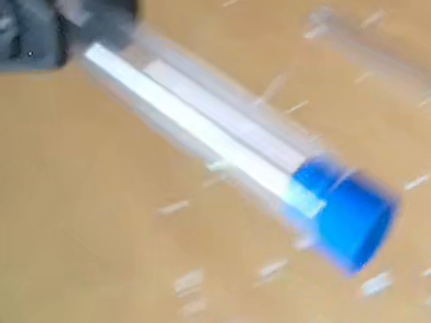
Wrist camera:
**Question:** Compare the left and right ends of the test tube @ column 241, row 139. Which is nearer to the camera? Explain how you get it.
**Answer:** Ends: right column 380, row 245; left column 98, row 29
Axis, left to right (right, down, forward): [0.69, 0.53, -0.49]
Result: the right end

